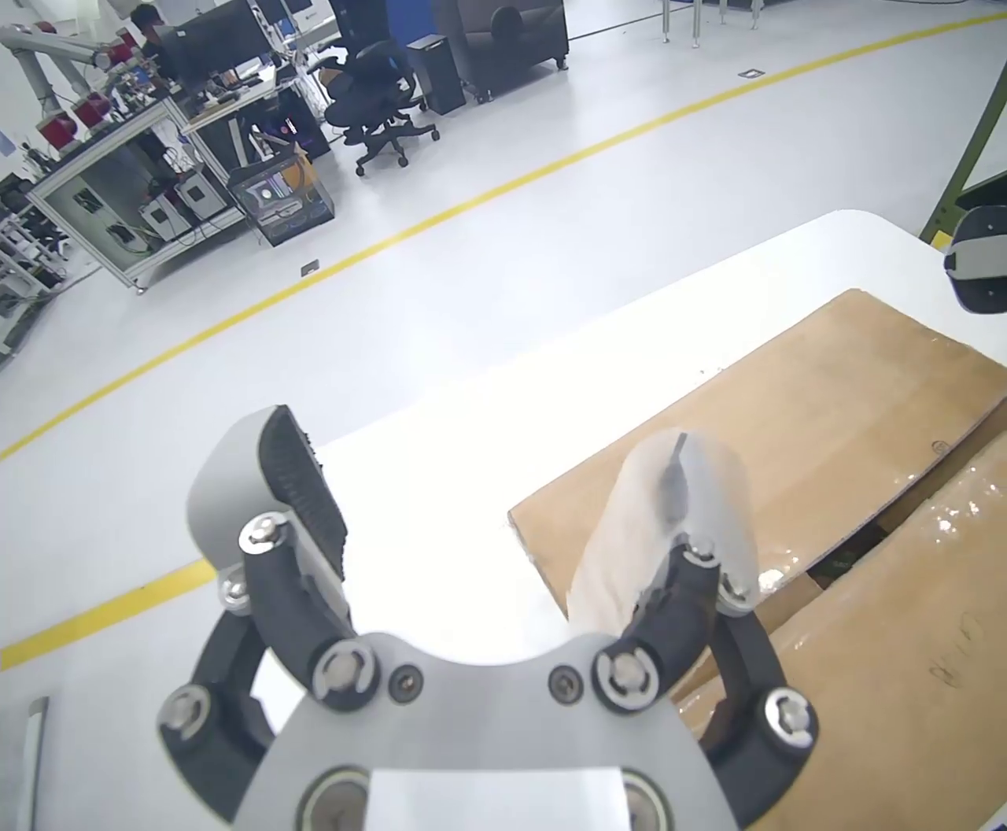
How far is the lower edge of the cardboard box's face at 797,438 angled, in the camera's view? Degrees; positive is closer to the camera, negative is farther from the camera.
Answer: 36
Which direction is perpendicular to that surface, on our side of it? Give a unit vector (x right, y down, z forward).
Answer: (-0.30, -0.62, -0.73)
